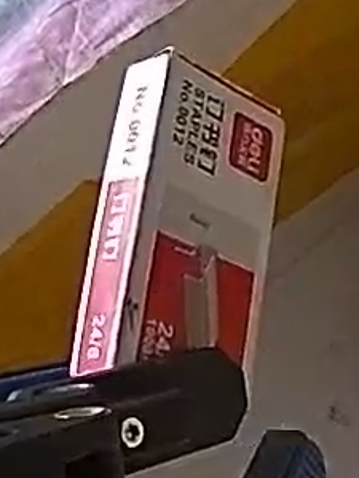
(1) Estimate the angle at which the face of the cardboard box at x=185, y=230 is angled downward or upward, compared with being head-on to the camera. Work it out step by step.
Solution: Normal (right, down, forward): (0.66, -0.10, -0.75)
Result: upward by 8°
